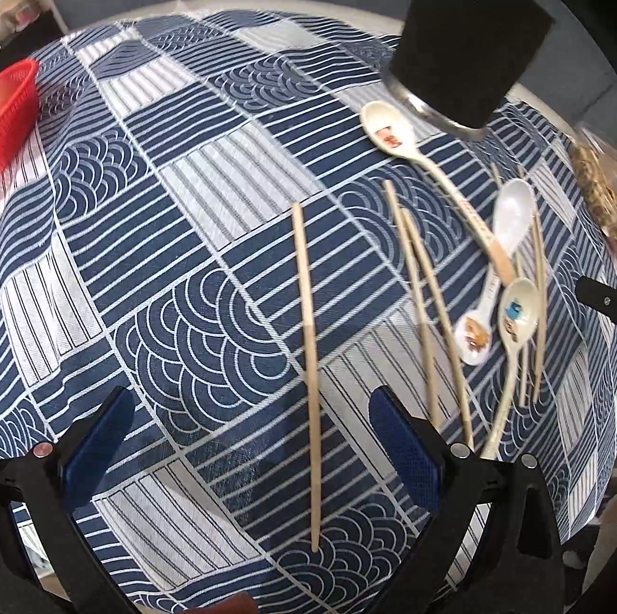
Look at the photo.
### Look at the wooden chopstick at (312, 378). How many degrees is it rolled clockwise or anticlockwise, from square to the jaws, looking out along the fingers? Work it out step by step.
Ends: upper (295, 202); lower (314, 551)
Axis, lower to upper (right, down, forward): (-0.09, -0.98, 0.18)
Fingers: (-0.20, -0.26, 0.94)
Result: 4° anticlockwise

